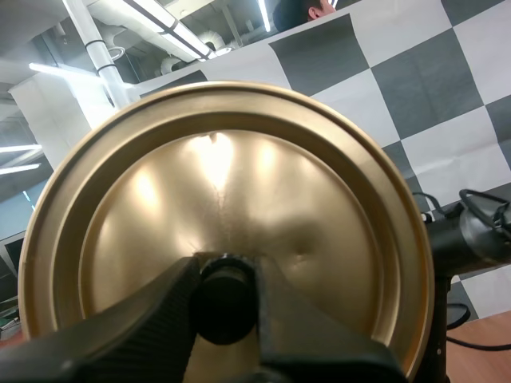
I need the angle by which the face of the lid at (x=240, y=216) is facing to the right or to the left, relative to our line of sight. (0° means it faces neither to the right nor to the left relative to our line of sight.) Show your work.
Normal (right, down, forward): (0.00, -0.09, -1.00)
Result: 3° left
